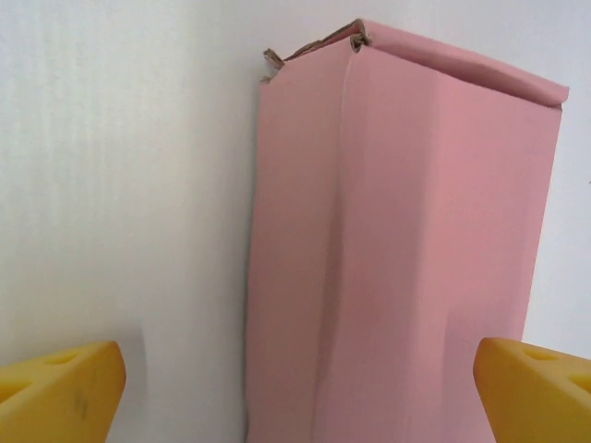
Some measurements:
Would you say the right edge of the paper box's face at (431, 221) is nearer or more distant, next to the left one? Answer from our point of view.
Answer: more distant
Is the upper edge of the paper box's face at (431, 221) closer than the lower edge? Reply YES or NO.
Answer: YES
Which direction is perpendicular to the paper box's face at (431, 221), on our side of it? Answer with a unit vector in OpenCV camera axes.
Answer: x=0.45, y=0.15, z=-0.88
